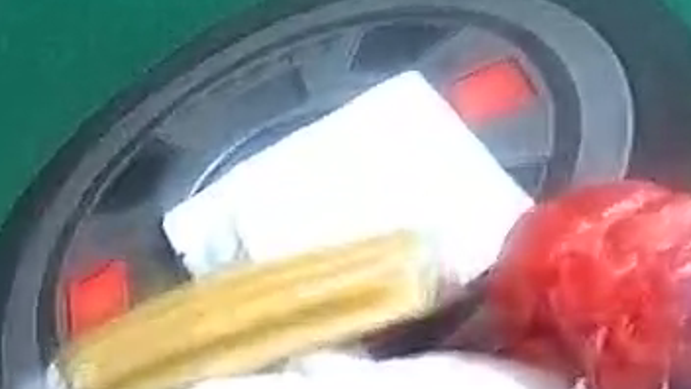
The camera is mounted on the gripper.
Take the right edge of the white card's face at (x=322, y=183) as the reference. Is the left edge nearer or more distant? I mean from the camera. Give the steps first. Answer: Normal (right, down, forward): x=-0.39, y=-0.70, z=-0.60
Result: More distant
